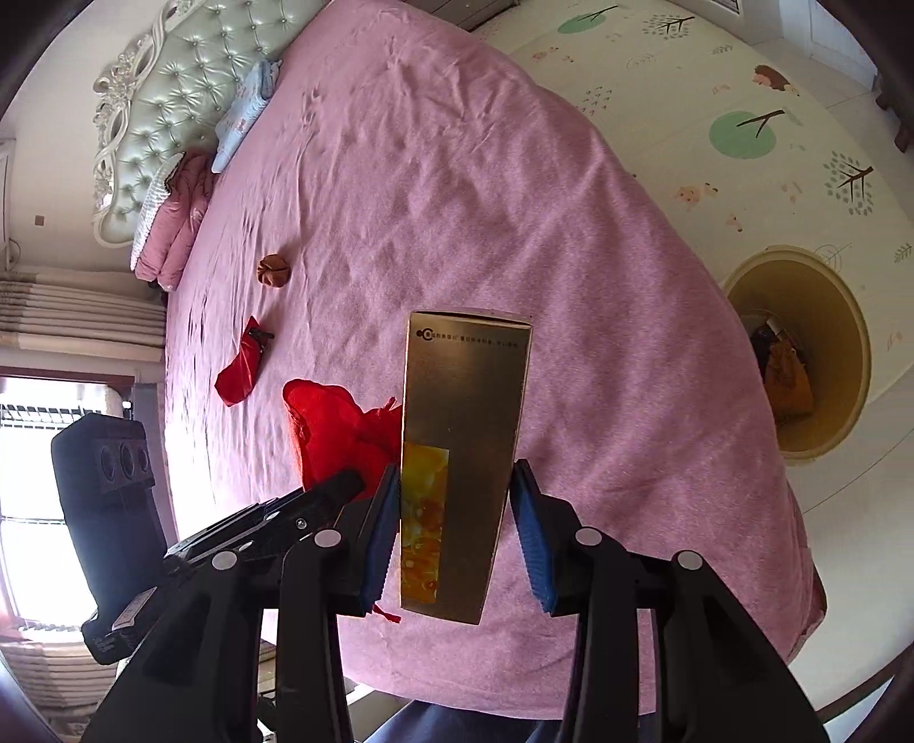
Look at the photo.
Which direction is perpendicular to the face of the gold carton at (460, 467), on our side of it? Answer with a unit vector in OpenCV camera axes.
x=-0.20, y=0.21, z=-0.96
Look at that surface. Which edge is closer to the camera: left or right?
the right edge
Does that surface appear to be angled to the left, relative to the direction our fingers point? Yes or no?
yes
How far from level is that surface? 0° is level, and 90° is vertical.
29°
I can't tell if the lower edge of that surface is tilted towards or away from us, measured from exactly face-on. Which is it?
away from us
